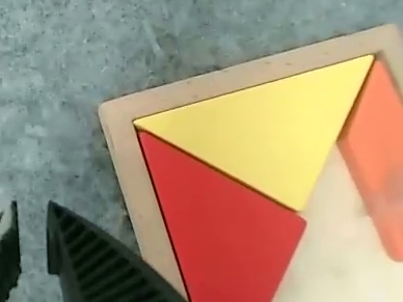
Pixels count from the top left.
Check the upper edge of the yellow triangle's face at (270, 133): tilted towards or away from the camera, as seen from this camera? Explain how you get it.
Normal (right, down, forward): [0.27, -0.20, -0.94]
Result: away from the camera

